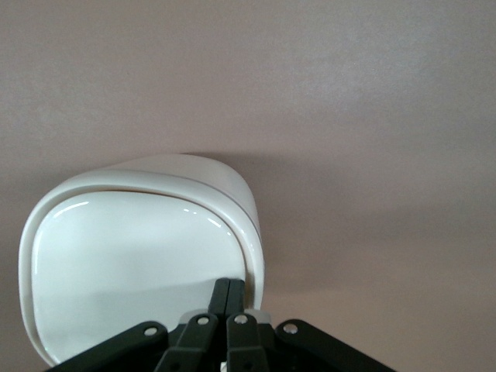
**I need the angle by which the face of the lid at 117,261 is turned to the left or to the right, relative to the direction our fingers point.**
to the right by 1°

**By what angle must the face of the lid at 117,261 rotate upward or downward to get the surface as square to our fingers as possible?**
turn it upward by 5°

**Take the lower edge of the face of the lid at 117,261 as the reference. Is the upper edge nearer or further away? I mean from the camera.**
nearer

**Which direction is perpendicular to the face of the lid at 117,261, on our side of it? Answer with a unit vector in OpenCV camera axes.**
x=0.00, y=0.22, z=-0.98

